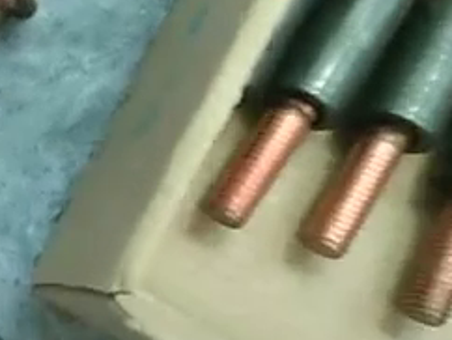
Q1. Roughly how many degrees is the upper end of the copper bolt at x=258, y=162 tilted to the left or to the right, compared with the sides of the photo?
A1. to the right by 35°

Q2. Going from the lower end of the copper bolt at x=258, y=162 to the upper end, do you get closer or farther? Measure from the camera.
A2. farther

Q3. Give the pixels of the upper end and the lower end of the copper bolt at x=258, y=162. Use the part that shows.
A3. x=302, y=99 and x=217, y=222

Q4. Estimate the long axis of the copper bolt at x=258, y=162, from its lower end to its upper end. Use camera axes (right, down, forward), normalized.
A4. x=0.52, y=-0.81, z=0.29

